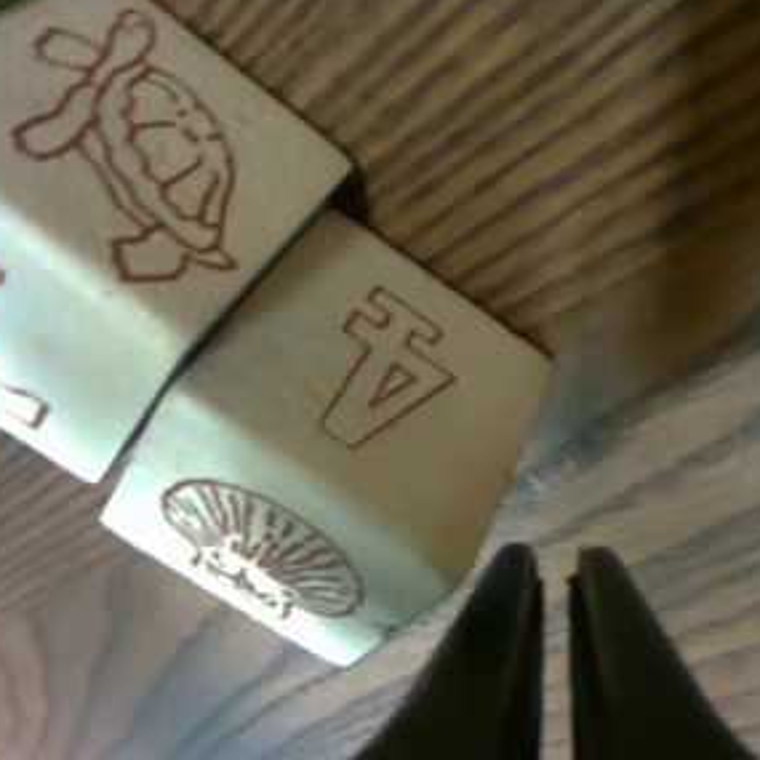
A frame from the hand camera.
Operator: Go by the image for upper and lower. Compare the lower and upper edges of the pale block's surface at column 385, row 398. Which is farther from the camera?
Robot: the upper edge
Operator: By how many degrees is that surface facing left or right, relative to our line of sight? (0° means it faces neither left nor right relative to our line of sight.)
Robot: right by 27°
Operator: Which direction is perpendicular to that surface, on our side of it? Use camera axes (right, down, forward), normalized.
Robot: x=0.40, y=-0.45, z=-0.80
